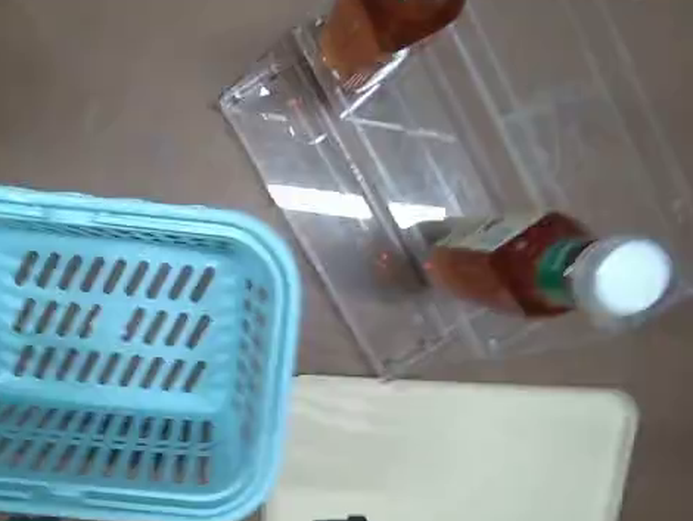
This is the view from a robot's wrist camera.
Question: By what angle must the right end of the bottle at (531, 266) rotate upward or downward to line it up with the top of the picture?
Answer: Turn it 8° up

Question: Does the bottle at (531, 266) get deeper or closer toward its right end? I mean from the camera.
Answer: Closer

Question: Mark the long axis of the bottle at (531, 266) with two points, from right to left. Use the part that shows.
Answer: (670, 284) and (415, 250)

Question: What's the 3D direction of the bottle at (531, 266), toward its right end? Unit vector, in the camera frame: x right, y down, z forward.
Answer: x=0.33, y=0.08, z=-0.94

